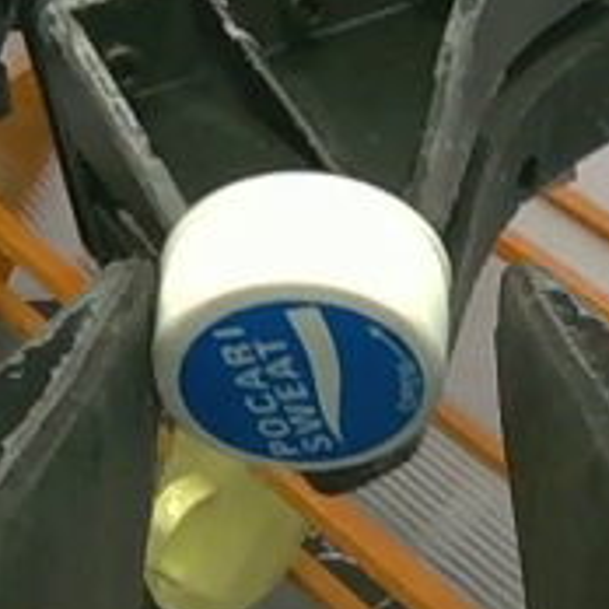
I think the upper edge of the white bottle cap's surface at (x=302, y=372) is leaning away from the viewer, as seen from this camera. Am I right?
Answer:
No.
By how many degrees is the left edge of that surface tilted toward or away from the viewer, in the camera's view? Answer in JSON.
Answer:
{"direction": "away", "degrees": 4}
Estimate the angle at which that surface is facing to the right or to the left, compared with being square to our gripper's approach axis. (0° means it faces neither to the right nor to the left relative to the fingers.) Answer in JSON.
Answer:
{"direction": "left", "degrees": 2}
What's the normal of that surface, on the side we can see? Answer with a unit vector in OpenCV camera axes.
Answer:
(-0.06, 0.62, -0.78)
